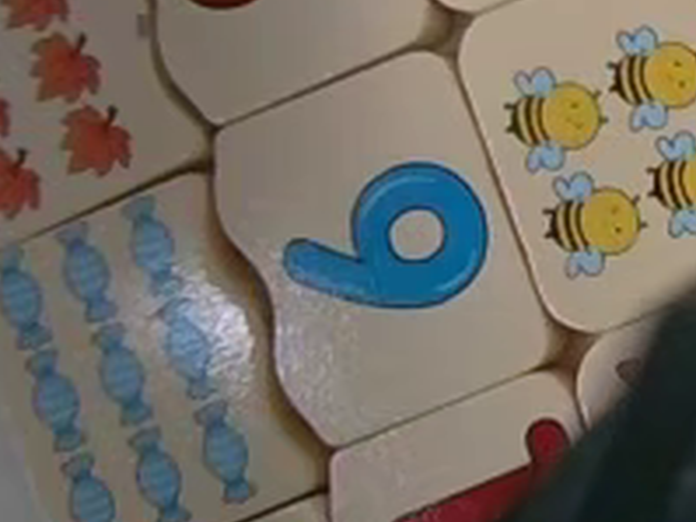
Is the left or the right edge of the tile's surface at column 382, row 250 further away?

left

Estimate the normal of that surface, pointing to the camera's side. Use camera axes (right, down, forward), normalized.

x=-0.48, y=0.02, z=-0.88

